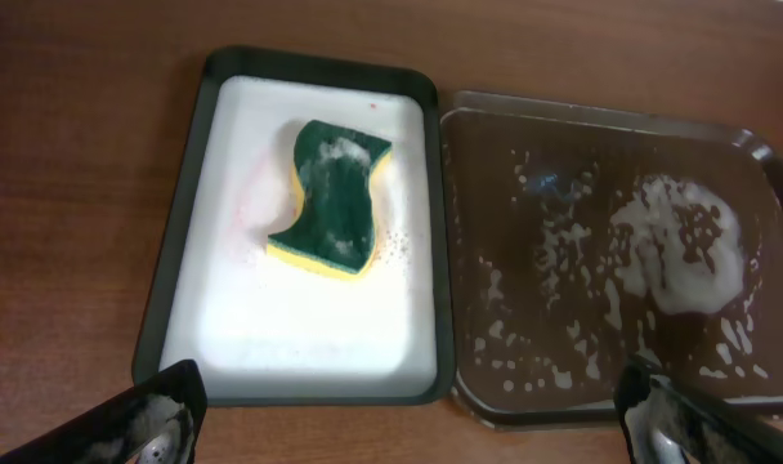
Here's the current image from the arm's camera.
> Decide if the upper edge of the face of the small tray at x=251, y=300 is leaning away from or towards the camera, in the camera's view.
away from the camera
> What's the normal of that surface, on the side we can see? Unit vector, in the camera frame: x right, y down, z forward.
x=0.17, y=-0.42, z=-0.89
